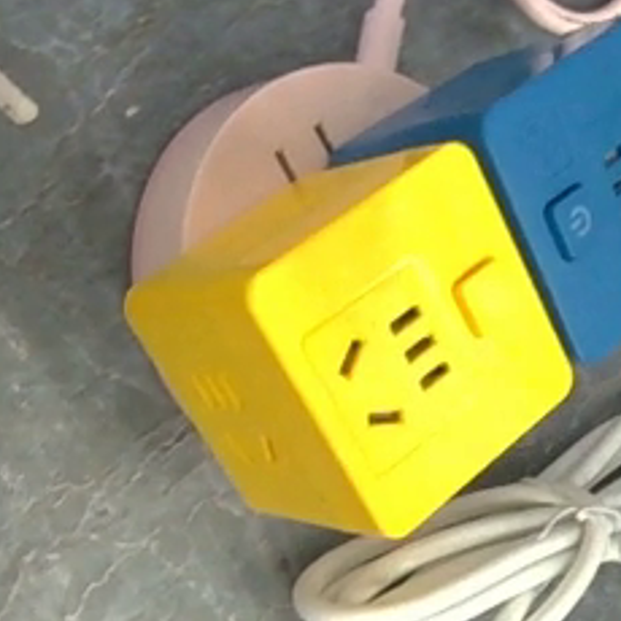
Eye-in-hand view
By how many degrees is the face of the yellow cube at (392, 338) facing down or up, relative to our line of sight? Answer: 1 degree up.
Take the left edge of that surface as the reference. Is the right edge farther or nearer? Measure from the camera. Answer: Farther.
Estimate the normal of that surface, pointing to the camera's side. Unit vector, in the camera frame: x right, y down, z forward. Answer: (0.47, -0.03, -0.88)
